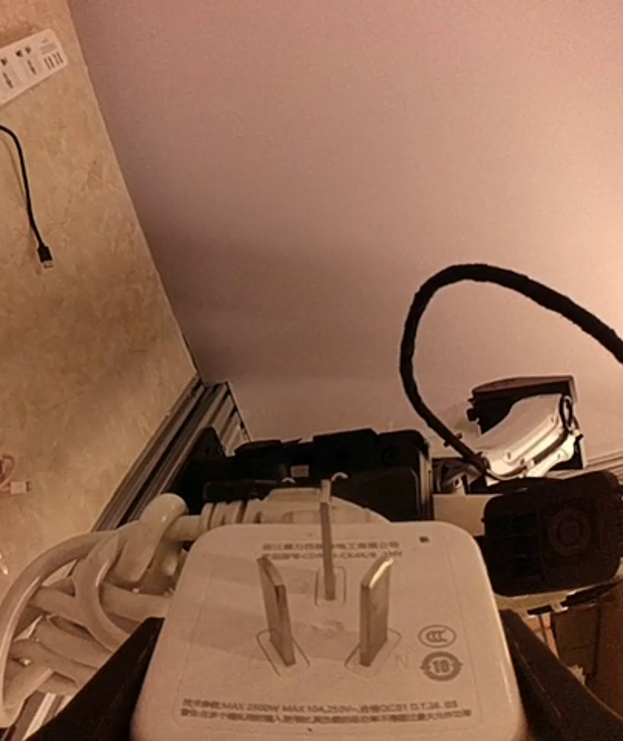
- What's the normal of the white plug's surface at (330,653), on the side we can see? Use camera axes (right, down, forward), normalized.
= (-0.05, -0.90, -0.44)
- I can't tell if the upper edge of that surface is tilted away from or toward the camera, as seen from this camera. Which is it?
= away
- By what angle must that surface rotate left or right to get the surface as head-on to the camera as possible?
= turn it 2 degrees right
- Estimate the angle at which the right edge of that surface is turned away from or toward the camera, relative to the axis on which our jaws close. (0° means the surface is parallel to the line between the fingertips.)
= 1 degree toward
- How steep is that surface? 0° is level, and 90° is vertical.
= 76 degrees
